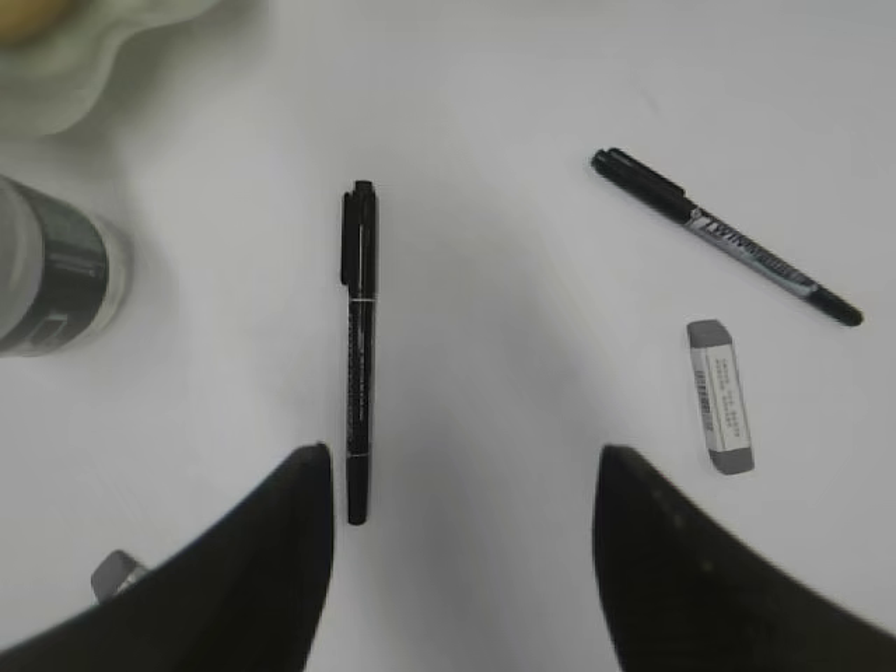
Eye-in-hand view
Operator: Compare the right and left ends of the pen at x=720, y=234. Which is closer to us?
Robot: The left end
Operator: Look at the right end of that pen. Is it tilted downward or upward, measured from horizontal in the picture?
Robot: Downward
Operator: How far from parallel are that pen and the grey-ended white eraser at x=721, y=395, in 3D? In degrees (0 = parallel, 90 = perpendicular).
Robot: 49°
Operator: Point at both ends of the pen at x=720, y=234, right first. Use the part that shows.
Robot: x=859, y=325 and x=597, y=153
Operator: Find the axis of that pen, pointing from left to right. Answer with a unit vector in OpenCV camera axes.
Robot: [0.85, 0.53, 0.10]
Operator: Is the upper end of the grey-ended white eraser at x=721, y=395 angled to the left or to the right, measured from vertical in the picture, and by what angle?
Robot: 11° to the left
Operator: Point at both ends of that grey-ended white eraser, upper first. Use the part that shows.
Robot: x=706, y=320 and x=736, y=473
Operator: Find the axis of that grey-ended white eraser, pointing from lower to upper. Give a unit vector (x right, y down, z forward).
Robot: [-0.17, -0.99, 0.01]
